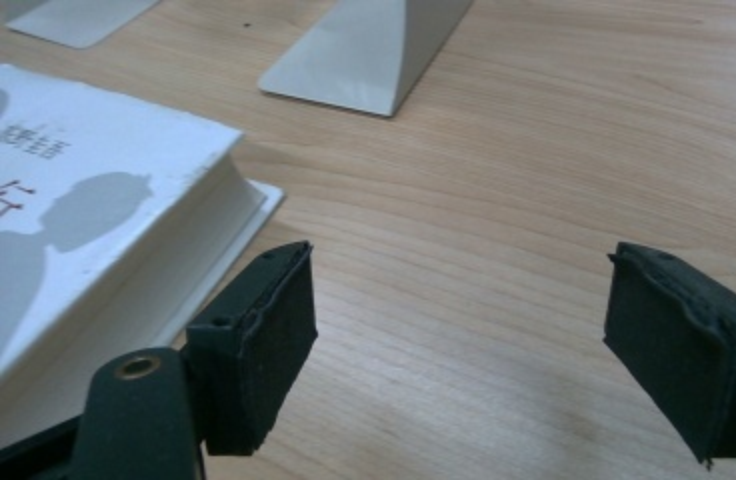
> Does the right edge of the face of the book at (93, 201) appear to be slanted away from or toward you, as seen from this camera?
Toward me.
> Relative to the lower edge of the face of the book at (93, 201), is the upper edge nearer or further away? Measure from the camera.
Further away.
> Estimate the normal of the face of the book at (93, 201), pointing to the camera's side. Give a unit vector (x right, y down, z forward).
(-0.20, -0.57, -0.80)
